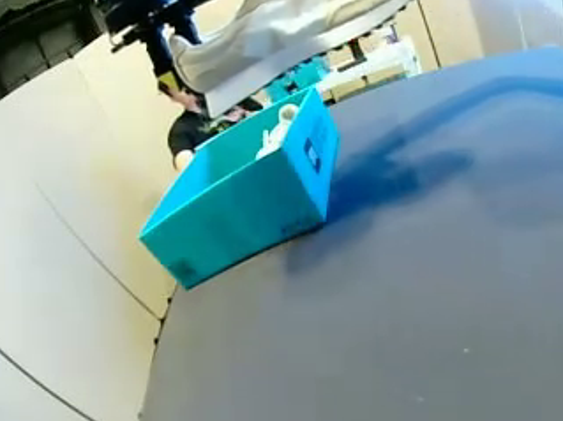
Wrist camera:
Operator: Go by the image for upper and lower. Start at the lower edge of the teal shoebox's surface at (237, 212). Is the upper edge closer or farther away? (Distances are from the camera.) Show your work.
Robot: Normal (right, down, forward): x=-0.12, y=0.56, z=-0.82
Result: closer
